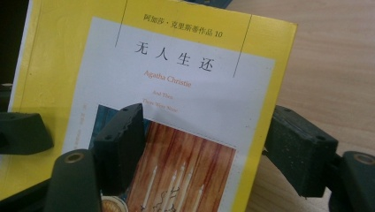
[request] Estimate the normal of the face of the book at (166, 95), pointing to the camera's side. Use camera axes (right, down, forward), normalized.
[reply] (-0.17, -0.02, -0.98)
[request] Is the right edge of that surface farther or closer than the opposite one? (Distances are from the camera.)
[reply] Closer
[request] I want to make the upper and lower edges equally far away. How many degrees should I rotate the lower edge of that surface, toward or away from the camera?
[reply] Turn it away from the camera by 4 degrees
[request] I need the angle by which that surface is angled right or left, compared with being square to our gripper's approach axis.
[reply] Left by 11 degrees
